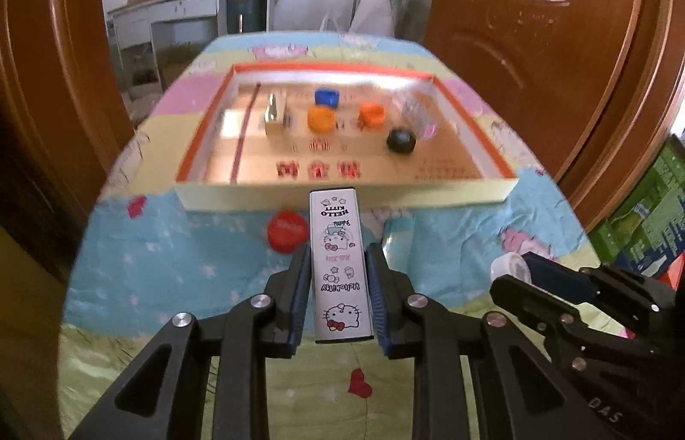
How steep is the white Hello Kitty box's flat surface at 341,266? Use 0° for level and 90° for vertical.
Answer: 11°
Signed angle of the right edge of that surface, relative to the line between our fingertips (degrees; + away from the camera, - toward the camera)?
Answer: -3
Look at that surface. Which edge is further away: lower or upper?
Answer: the upper edge
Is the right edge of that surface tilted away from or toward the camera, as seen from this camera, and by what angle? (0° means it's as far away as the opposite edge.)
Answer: 2° toward the camera
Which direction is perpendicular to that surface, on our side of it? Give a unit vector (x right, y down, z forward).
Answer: (-0.03, -0.49, -0.87)
